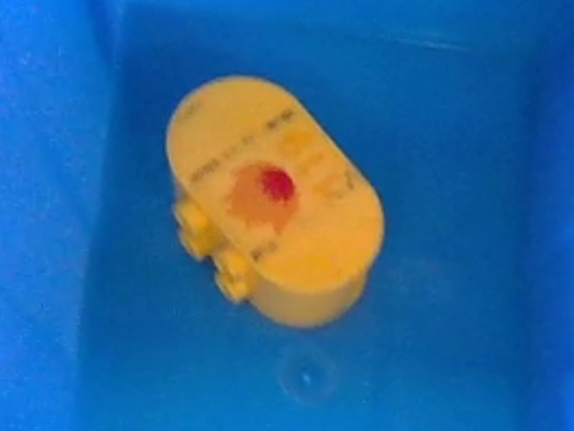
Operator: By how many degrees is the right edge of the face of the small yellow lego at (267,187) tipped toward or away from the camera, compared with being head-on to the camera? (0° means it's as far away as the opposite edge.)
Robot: away from the camera by 1 degree
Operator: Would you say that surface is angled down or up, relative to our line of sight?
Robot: up
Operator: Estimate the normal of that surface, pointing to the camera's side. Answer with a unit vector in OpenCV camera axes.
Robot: [0.03, -0.38, -0.93]
